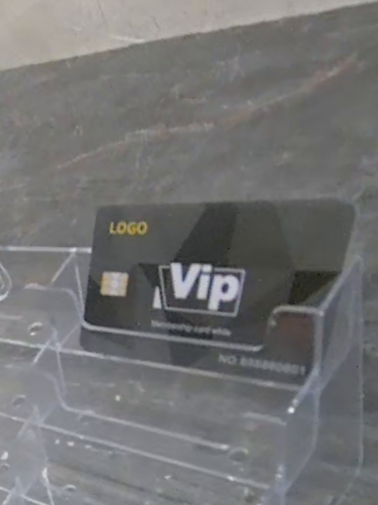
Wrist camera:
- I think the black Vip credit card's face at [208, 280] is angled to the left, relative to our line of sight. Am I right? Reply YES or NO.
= YES
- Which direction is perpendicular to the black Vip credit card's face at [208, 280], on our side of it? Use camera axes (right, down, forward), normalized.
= x=-0.45, y=0.00, z=-0.89
